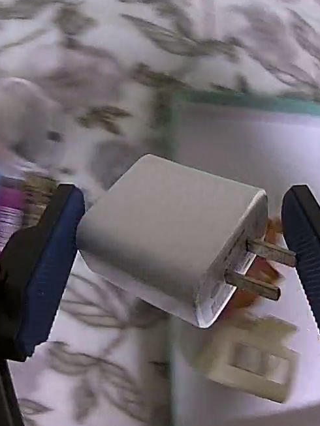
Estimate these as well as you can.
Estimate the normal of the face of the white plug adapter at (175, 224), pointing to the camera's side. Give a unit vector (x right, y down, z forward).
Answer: [-0.19, -0.49, -0.85]
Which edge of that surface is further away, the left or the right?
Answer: left
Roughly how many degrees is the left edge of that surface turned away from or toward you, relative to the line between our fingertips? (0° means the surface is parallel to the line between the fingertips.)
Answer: 9° away
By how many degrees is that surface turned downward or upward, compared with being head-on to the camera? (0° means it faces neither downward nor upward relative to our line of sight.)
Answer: 28° up
